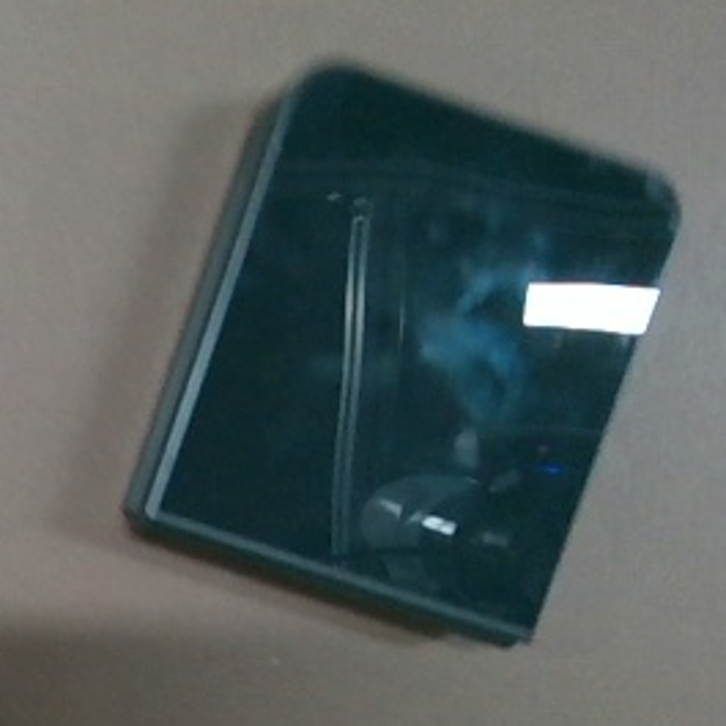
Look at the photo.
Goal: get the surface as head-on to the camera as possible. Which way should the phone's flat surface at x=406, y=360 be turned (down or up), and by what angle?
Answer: turn it 3° down
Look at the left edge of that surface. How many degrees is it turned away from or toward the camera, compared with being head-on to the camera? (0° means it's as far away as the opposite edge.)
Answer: 28° toward
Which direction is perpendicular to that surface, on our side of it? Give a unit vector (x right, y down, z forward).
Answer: x=0.44, y=-0.04, z=-0.90
